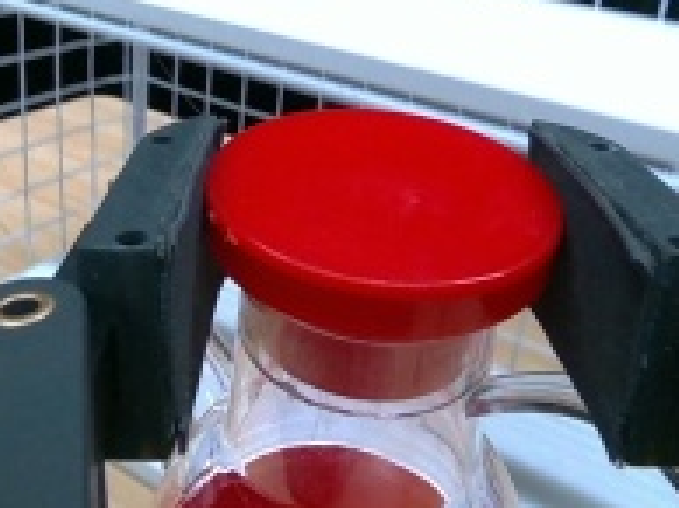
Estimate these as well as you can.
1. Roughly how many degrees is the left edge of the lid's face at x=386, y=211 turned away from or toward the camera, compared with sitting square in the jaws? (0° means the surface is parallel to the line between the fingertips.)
Toward by 4°.
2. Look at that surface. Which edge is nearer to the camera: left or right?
Left.
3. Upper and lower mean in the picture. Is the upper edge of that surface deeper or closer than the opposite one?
Deeper.
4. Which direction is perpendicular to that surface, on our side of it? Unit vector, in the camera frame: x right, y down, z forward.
(0.09, -0.83, -0.55)
